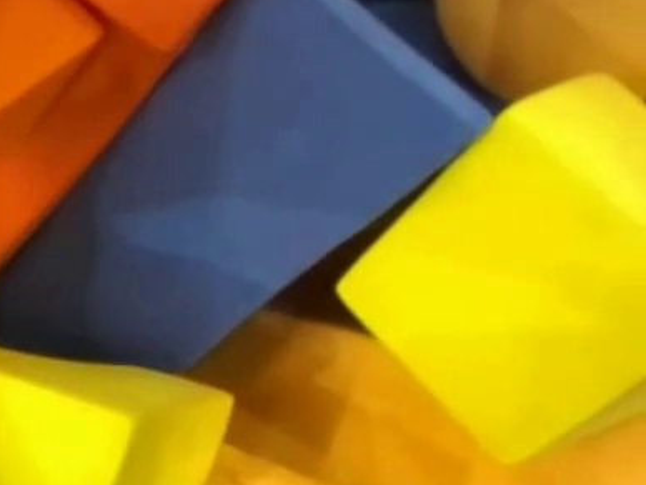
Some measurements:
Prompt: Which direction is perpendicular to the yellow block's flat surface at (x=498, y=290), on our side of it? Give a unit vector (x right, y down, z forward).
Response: [-0.47, 0.26, -0.84]

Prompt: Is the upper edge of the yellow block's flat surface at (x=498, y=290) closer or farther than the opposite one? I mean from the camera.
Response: Closer

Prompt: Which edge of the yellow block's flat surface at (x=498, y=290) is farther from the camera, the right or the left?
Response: Left

